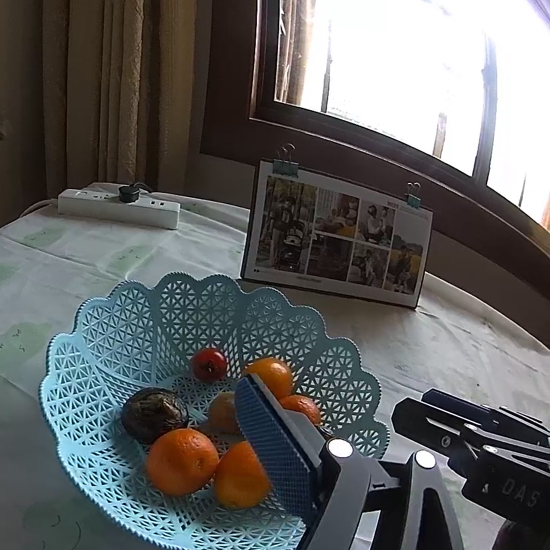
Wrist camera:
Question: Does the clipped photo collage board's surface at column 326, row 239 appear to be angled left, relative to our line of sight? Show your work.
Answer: Normal (right, down, forward): (0.31, 0.20, -0.93)
Result: no

